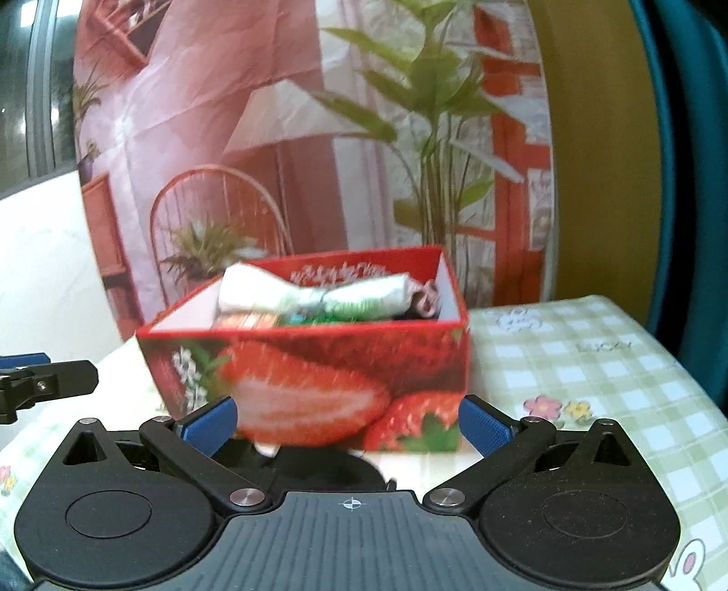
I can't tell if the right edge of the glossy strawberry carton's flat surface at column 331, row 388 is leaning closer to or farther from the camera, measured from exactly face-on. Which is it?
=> Closer
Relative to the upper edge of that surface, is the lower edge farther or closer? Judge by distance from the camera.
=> Farther
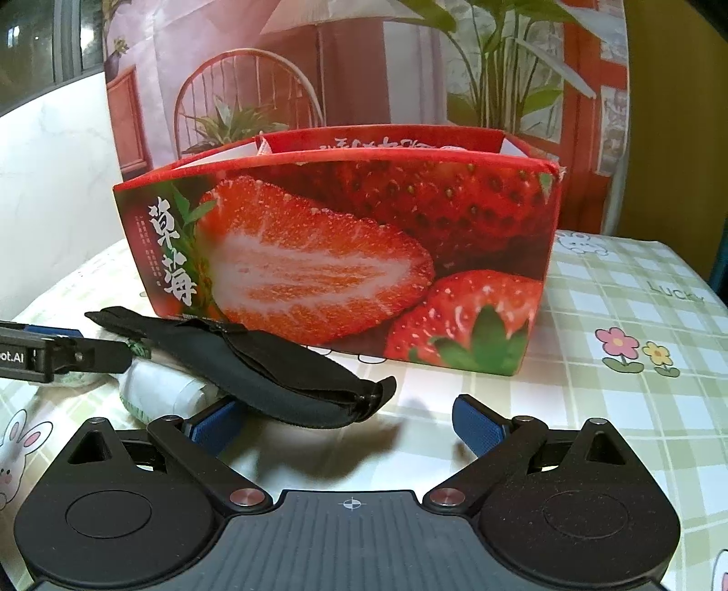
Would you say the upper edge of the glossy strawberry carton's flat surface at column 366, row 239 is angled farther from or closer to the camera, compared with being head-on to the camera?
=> Closer
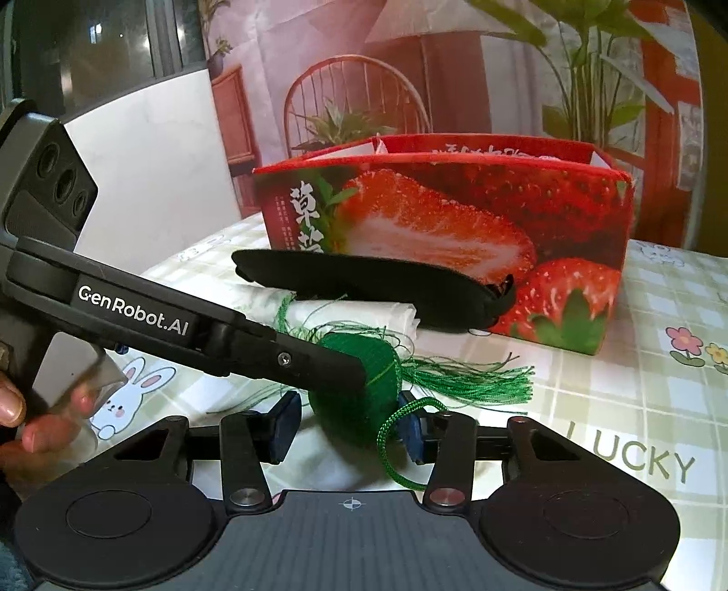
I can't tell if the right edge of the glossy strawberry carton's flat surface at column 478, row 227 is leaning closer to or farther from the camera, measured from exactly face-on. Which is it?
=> Closer
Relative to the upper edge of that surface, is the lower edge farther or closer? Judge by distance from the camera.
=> Farther
